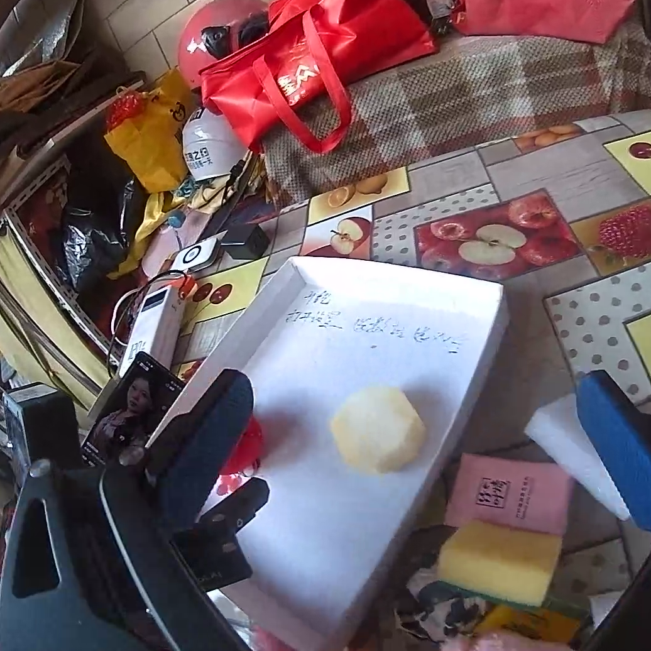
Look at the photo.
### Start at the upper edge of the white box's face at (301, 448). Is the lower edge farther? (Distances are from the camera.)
nope

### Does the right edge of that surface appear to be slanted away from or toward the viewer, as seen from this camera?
toward

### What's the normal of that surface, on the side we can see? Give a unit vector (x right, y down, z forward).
(-0.46, -0.60, -0.66)

